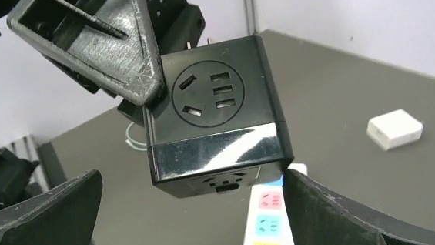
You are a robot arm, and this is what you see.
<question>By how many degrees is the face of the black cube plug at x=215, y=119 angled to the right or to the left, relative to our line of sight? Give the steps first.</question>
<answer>Normal (right, down, forward): x=-0.07, y=-0.31, z=-0.95
Result: 5 deg to the left</answer>
